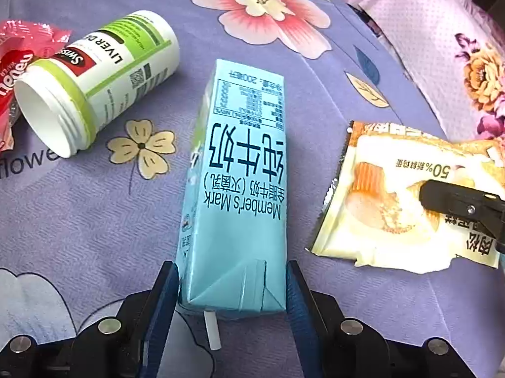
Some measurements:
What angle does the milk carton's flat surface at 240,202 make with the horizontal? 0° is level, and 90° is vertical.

2 degrees

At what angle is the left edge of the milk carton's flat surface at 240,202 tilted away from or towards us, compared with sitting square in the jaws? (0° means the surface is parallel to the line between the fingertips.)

14 degrees towards

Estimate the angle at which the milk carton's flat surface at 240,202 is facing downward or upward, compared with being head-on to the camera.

21 degrees up

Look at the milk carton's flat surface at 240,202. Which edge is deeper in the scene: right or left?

right

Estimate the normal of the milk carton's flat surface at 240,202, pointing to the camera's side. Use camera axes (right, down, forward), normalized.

(0.33, -0.38, -0.86)

